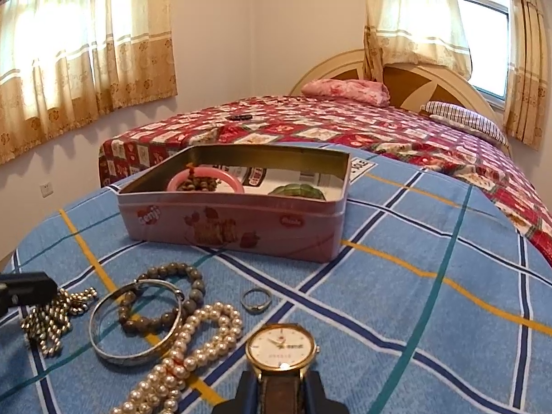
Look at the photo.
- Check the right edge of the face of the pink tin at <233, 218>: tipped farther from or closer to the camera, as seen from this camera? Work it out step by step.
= Normal (right, down, forward): x=-0.27, y=0.37, z=-0.89
Result: closer
